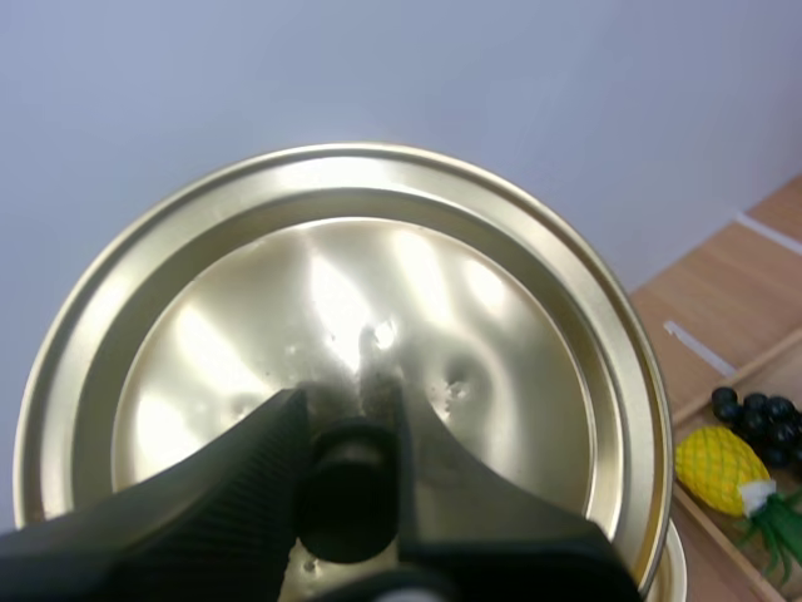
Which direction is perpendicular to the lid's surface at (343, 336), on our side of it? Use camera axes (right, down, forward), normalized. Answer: [0.01, -0.02, -1.00]
